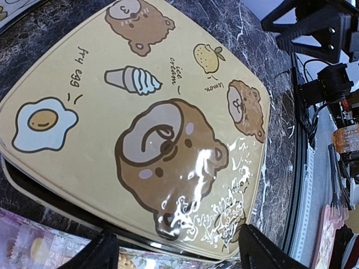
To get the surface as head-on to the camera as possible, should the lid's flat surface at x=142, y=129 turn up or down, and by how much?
turn it 17° down
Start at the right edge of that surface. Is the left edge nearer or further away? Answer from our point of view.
nearer
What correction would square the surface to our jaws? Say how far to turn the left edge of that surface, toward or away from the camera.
turn it 34° away from the camera
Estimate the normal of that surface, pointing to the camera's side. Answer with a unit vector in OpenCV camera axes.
x=0.56, y=-0.25, z=-0.79
